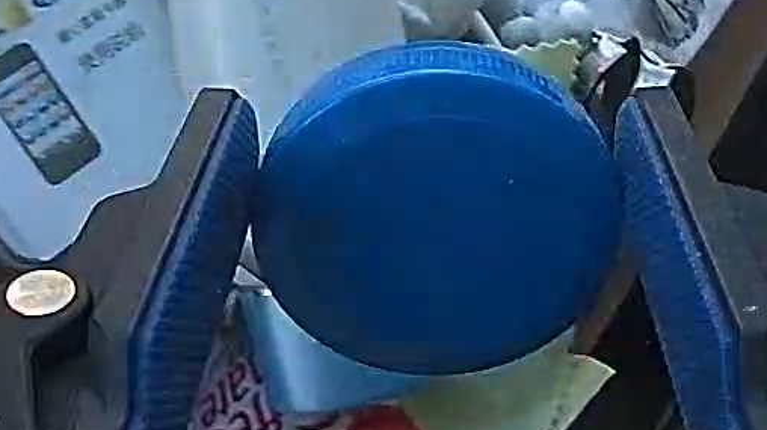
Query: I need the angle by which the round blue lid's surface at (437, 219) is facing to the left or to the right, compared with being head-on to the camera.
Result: 3 degrees to the right
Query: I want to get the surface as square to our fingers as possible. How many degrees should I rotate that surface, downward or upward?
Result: turn it 8 degrees downward
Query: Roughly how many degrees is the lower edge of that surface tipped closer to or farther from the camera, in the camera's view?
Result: 30 degrees farther from the camera
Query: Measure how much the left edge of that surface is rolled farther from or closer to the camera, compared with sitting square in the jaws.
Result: 2 degrees closer to the camera
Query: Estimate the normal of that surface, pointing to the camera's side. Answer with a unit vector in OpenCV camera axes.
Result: [-0.01, 0.49, -0.87]
